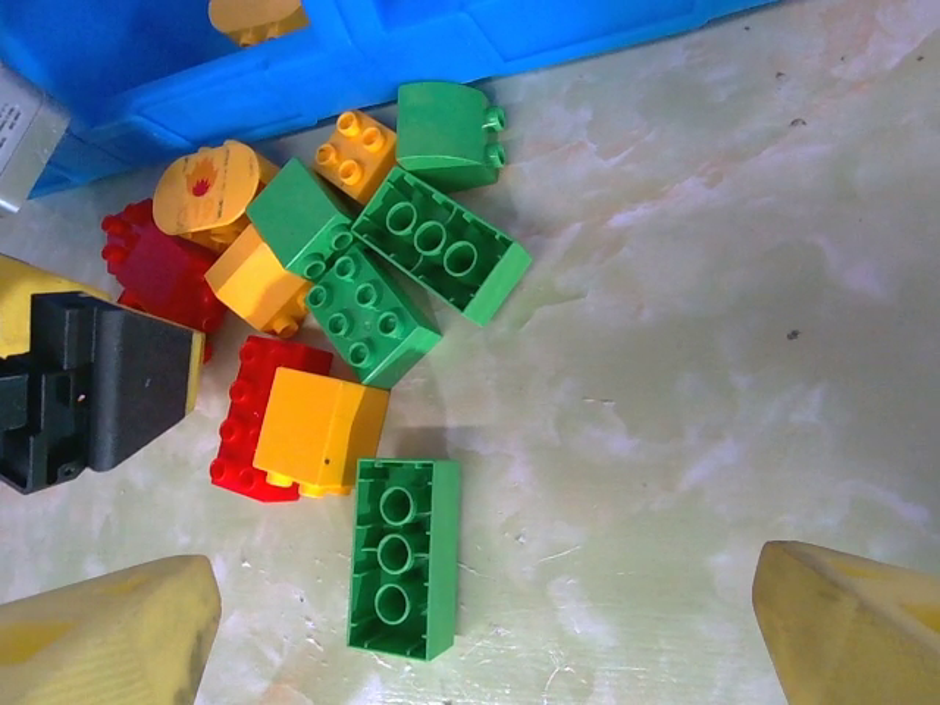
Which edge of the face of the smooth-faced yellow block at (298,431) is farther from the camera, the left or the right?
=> Left
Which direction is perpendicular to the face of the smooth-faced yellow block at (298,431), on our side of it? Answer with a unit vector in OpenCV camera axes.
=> (-0.39, -0.19, -0.90)
